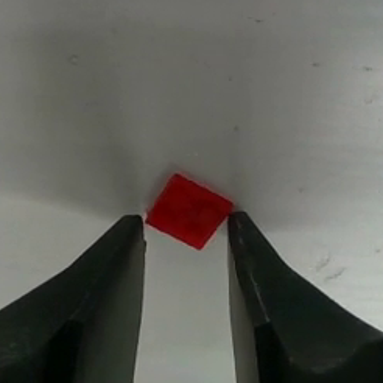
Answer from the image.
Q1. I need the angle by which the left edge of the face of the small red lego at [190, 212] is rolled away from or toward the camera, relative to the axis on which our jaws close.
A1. away by 7 degrees

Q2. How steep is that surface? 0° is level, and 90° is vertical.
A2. 4 degrees

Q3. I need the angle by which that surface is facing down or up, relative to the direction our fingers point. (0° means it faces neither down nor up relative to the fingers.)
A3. up by 20 degrees

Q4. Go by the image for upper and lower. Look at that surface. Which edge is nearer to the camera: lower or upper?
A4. upper

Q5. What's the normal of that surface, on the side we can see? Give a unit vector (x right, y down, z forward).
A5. [-0.15, 0.56, -0.82]

